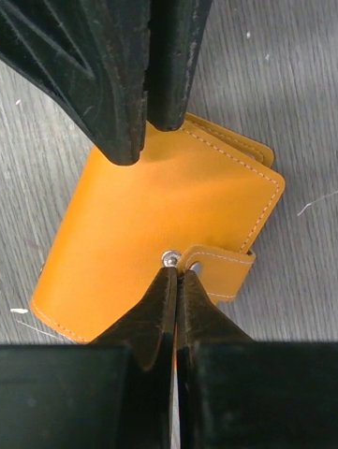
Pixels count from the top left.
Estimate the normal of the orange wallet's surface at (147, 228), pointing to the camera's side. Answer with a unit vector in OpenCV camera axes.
x=-0.02, y=0.16, z=-0.99

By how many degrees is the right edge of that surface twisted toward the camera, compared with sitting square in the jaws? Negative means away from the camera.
-1

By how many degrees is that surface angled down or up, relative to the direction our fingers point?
40 degrees up.

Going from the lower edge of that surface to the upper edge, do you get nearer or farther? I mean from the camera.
Nearer.

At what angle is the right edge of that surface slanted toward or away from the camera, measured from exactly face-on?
4 degrees toward.

